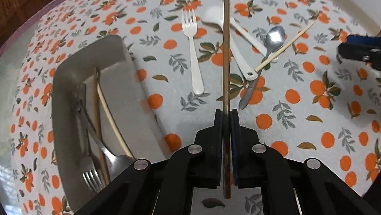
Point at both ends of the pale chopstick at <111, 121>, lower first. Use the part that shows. <132, 159> and <95, 80>
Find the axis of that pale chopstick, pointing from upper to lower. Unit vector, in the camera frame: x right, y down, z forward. (0.60, 0.70, -0.39)
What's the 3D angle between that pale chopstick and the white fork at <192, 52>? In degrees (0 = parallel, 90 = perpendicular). 30°.
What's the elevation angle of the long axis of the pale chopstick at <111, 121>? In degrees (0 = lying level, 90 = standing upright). 1°.
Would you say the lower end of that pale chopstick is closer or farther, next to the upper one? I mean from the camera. Closer.
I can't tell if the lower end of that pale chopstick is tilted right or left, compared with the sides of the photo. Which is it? Right.
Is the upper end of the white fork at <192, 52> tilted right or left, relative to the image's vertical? Left.
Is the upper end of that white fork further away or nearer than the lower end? Further away.
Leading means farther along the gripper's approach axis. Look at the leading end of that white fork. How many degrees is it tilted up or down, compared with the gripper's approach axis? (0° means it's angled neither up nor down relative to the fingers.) Up by 40°.
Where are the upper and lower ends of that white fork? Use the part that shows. <187, 10> and <199, 94>
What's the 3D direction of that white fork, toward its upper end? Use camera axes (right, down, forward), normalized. (-0.13, -0.90, 0.42)
